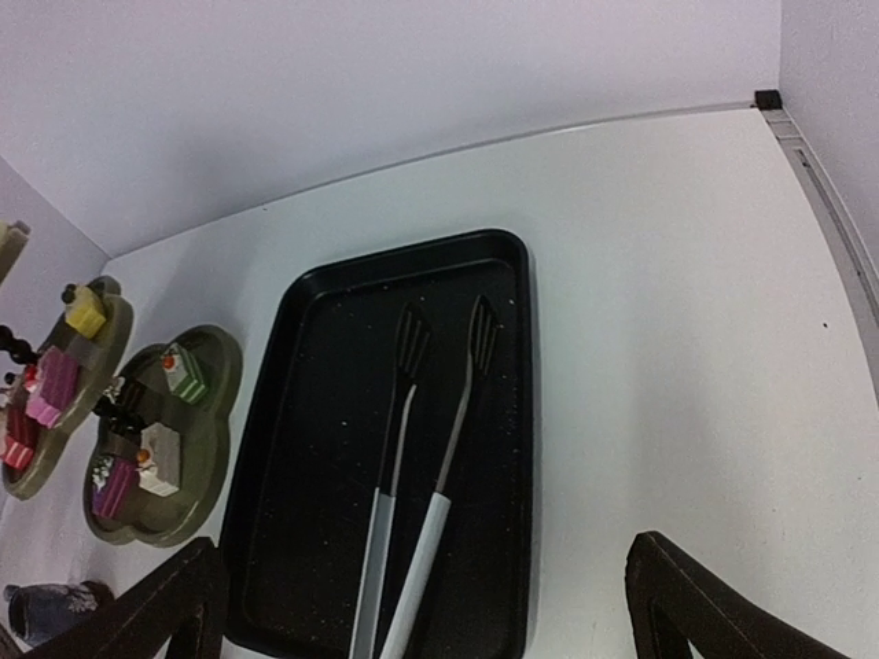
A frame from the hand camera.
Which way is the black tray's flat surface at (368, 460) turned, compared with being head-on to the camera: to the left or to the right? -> Left.
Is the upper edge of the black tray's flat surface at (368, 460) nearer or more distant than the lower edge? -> More distant.
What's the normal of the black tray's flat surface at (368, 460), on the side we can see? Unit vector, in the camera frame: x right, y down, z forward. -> (-0.37, -0.52, -0.77)
